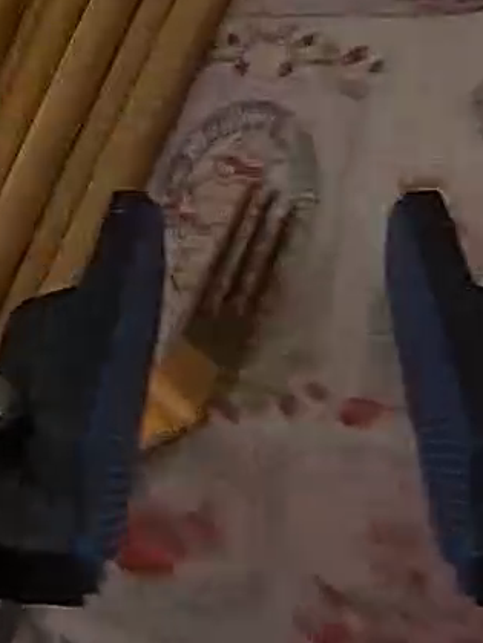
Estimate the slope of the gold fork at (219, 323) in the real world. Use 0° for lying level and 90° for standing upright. 5°
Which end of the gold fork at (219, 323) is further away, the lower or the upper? upper
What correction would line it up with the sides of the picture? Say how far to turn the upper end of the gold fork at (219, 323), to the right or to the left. turn it 25° left
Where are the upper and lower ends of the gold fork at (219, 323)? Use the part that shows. (279, 191) and (157, 454)
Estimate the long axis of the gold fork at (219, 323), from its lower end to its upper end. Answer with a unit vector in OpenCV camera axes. [0.40, -0.90, 0.15]
